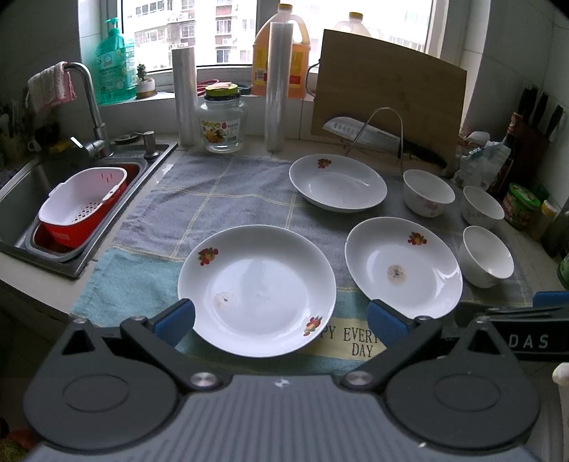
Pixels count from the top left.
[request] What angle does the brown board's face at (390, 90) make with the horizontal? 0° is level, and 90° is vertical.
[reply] 72 deg
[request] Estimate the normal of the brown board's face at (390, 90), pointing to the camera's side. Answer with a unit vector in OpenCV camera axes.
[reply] x=-0.09, y=0.42, z=-0.90
